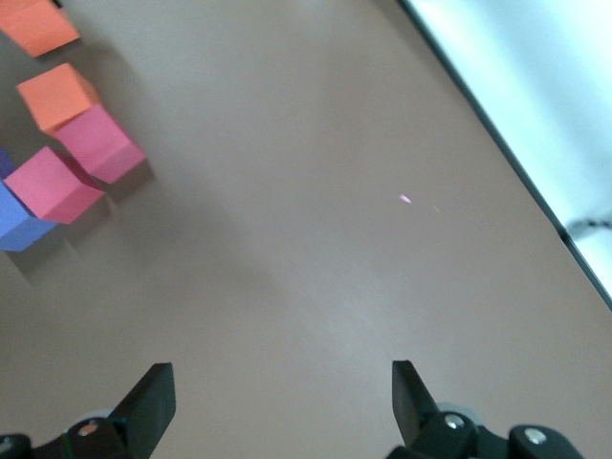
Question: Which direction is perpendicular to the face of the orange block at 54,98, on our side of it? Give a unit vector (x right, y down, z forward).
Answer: (0.05, -0.11, -0.99)

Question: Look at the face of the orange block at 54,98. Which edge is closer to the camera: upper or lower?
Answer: lower

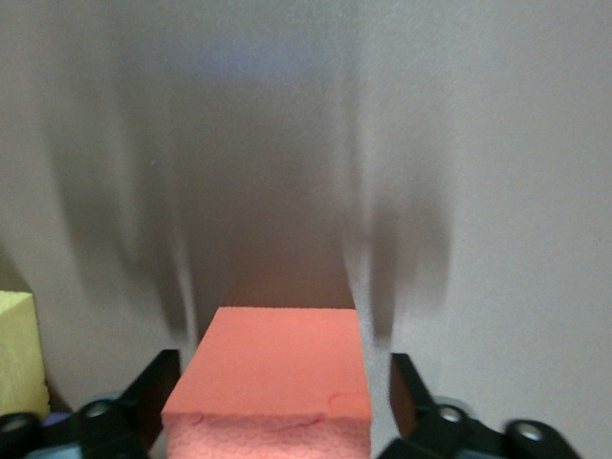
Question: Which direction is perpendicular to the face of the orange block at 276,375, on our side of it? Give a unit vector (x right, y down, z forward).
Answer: (0.02, -0.96, -0.28)

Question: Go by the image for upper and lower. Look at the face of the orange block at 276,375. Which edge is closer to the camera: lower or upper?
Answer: lower

